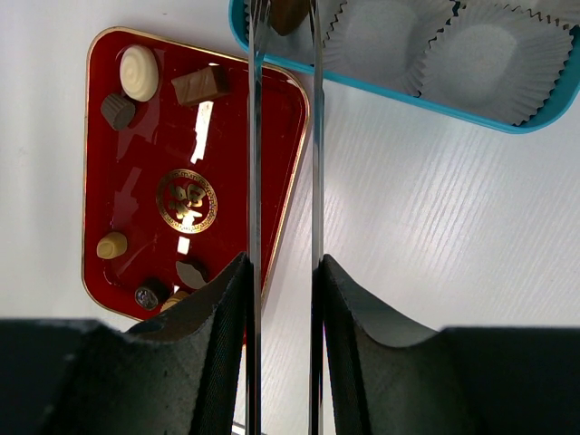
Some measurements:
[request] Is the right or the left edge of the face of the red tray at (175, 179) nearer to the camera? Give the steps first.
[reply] Normal (right, down, forward): [-0.20, 0.32, -0.93]
Result: The right edge.
